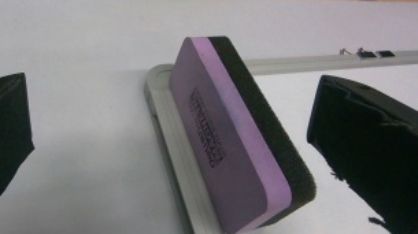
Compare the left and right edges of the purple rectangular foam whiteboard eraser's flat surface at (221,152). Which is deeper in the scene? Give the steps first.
Normal (right, down, forward): [-0.85, 0.09, -0.52]
Result: The left edge
